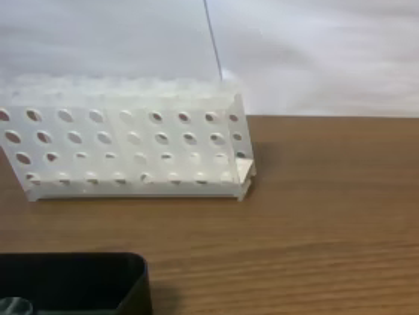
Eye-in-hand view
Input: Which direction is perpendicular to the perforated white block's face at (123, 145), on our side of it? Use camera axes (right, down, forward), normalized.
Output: (-0.35, 0.42, -0.84)
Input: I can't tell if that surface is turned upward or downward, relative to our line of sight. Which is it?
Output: downward
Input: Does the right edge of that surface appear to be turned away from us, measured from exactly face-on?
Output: no
